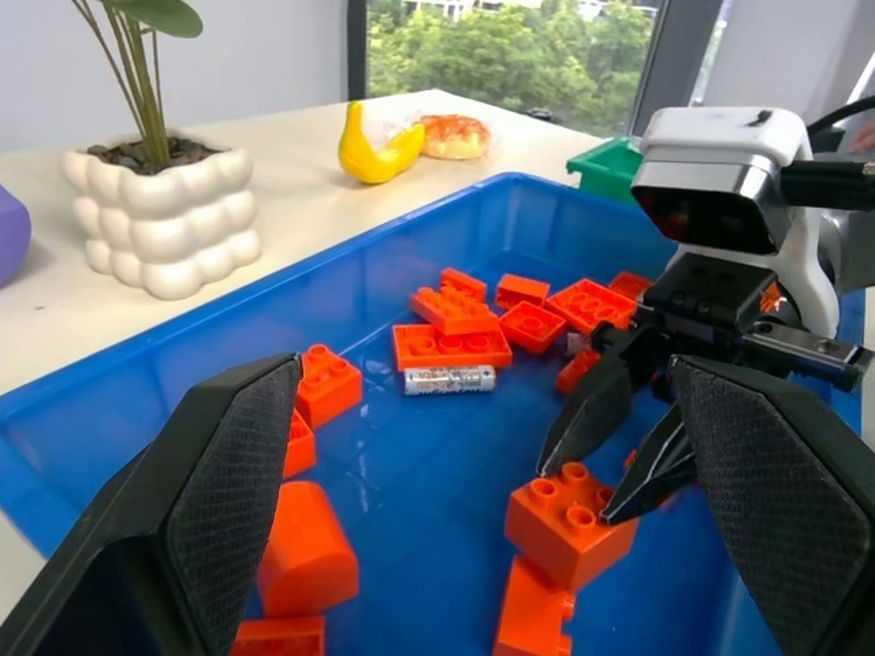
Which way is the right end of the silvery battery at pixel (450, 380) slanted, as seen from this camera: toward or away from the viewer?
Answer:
away from the viewer
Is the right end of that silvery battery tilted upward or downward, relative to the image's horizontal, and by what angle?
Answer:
2 degrees upward
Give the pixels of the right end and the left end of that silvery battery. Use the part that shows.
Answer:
(495, 378) and (404, 382)
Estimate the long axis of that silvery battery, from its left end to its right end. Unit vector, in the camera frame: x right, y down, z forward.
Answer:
(0.98, -0.02, 0.19)
